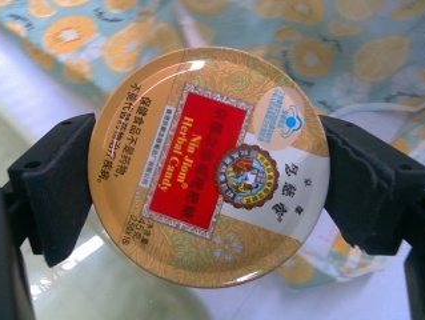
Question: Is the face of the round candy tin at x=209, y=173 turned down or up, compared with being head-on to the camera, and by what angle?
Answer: 1 degree up

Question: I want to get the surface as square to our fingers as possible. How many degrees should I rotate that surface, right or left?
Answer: turn it 1 degree right

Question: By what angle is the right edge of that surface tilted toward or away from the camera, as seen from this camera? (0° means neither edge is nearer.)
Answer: 4 degrees away

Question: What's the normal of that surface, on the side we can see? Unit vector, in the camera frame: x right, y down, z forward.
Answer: x=0.08, y=-0.06, z=-0.99

